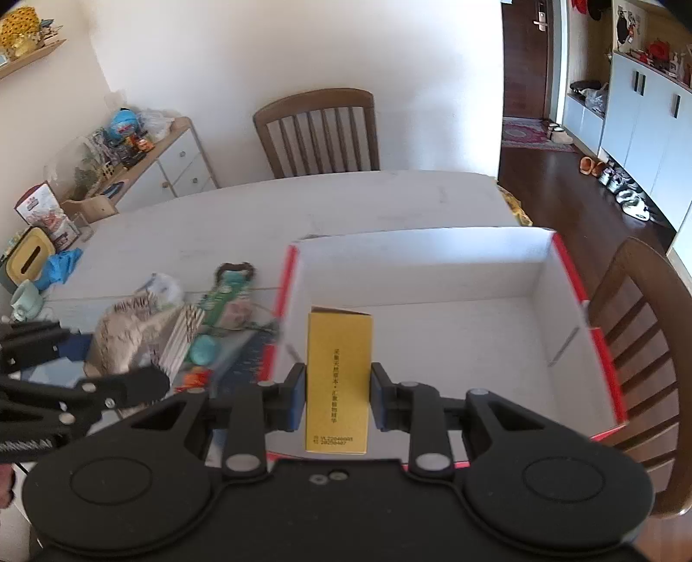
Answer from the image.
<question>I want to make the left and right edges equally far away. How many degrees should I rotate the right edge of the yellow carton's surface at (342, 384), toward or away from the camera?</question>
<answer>Turn it 4° toward the camera</answer>
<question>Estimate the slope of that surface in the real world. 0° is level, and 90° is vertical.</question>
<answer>36°</answer>
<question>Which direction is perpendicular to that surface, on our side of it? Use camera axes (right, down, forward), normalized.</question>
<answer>x=0.08, y=-0.15, z=-0.98</answer>
